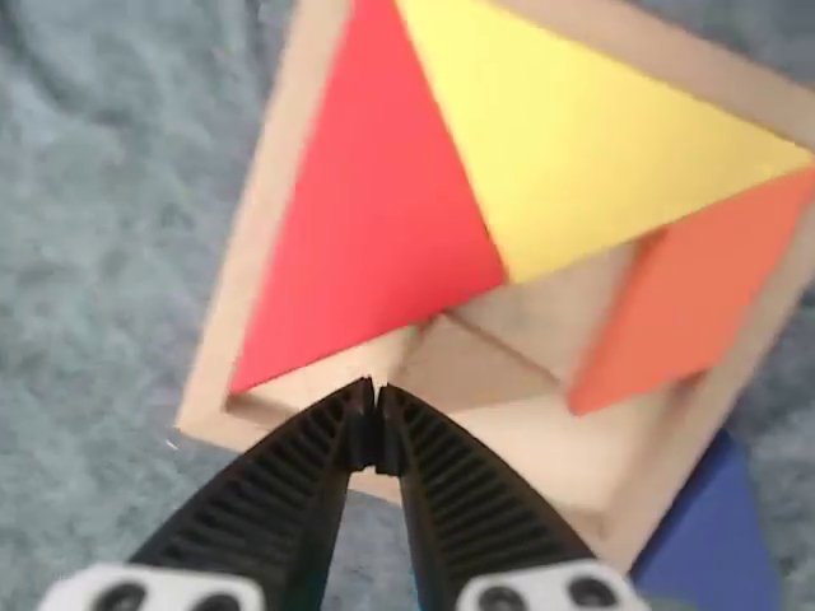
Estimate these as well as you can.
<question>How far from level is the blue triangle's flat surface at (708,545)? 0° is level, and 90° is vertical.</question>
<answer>1°</answer>
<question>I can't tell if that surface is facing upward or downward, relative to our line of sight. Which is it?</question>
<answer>down</answer>
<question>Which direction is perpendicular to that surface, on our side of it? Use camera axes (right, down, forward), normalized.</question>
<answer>x=-0.02, y=0.33, z=-0.94</answer>
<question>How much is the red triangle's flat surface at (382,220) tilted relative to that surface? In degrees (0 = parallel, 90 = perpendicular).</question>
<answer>1°</answer>
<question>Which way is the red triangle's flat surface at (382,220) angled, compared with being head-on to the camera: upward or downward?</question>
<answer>down</answer>
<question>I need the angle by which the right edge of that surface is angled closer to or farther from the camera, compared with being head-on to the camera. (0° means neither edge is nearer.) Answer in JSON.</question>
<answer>{"direction": "closer", "degrees": 3}</answer>
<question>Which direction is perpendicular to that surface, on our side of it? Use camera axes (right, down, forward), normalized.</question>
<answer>x=-0.01, y=0.32, z=-0.95</answer>
